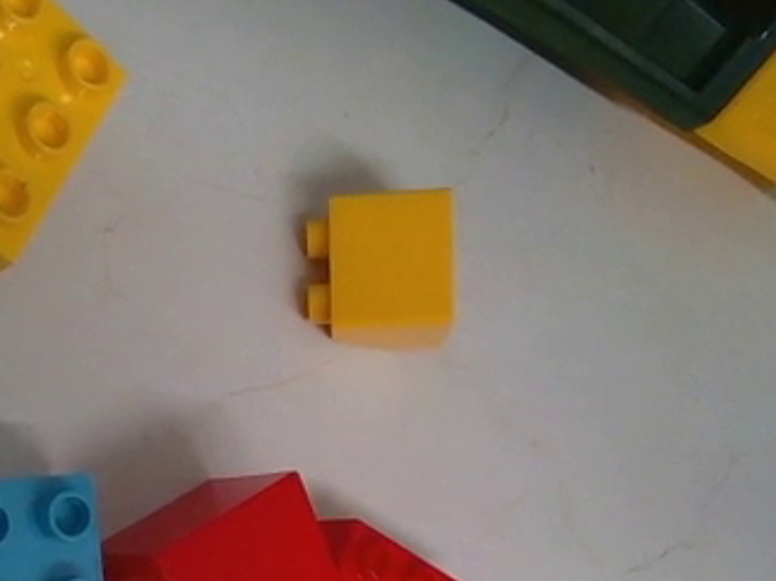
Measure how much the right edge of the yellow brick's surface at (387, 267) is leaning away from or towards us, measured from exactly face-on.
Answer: Away from us by 2°
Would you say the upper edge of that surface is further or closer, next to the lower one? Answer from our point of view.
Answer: Further
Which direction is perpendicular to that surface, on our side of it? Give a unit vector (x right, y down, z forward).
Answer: [0.03, -0.22, -0.98]
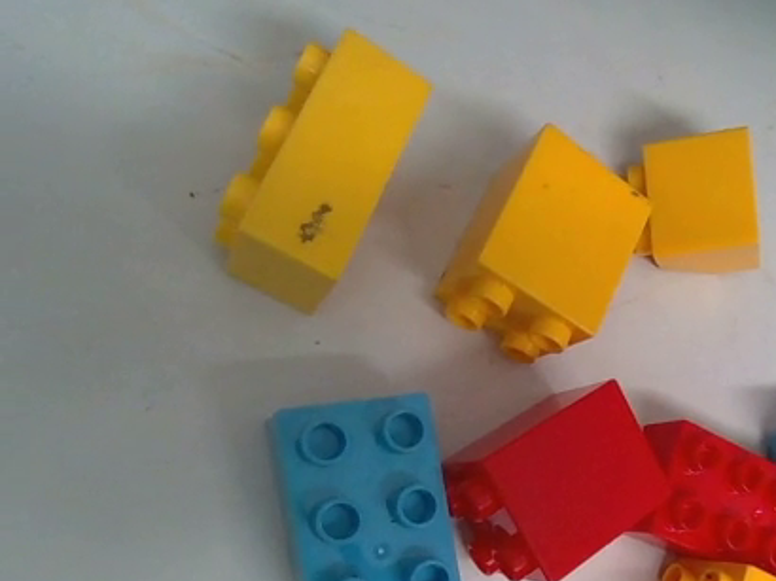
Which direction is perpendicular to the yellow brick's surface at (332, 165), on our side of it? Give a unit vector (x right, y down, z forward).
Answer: [0.25, -0.22, -0.94]
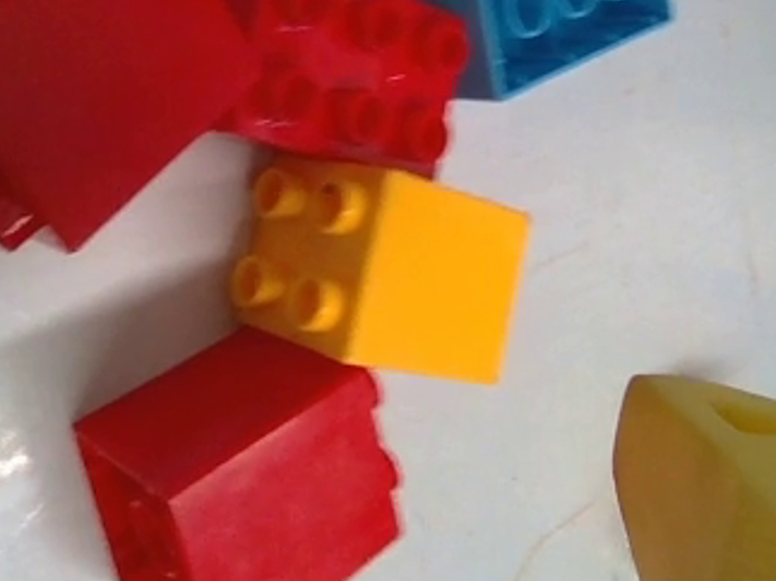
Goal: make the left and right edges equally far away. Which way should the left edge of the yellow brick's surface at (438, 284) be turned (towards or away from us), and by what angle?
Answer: Turn it away from us by 47°
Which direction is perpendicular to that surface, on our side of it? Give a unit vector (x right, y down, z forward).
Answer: [0.69, 0.19, -0.70]
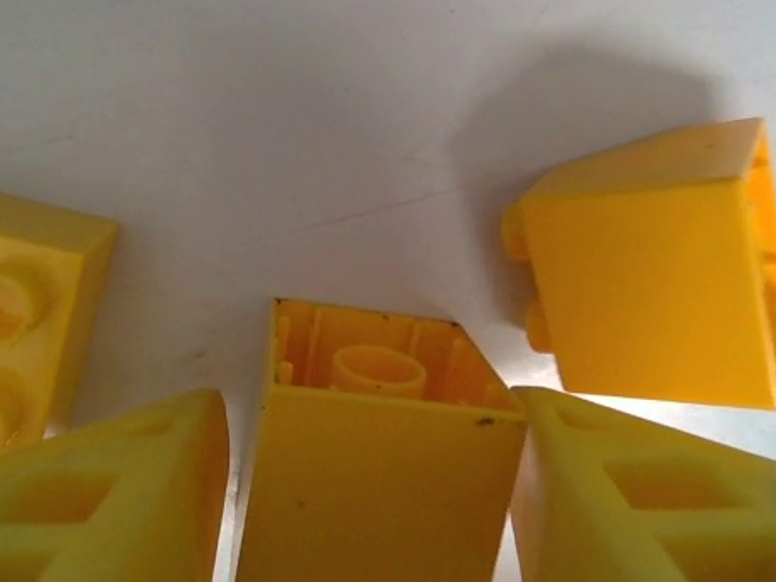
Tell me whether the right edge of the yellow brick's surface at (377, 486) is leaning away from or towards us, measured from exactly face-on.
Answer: Away from us
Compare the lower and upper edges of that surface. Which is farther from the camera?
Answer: The lower edge
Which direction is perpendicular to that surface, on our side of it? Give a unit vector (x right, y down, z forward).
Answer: [0.16, 0.32, -0.93]
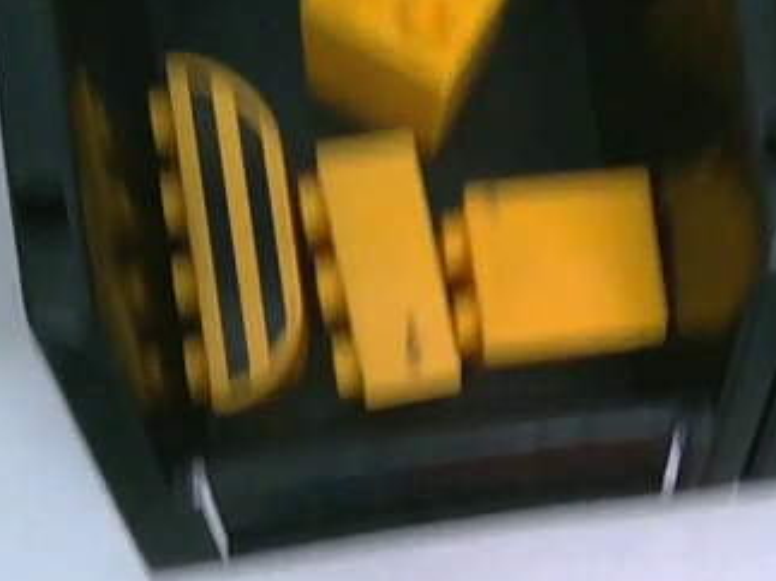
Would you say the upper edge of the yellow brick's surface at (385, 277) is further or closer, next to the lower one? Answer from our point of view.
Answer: Further
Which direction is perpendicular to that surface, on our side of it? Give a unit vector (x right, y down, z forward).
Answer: [0.02, -0.22, -0.98]
